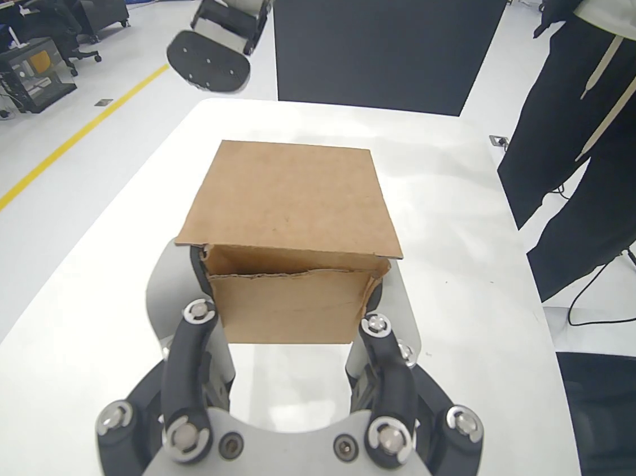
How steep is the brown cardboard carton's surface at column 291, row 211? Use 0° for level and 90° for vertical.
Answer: 6 degrees
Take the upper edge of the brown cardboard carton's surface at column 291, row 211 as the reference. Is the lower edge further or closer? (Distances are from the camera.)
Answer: Closer
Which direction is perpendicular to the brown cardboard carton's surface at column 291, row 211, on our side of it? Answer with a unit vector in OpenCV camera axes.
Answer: (0.11, -0.71, -0.70)
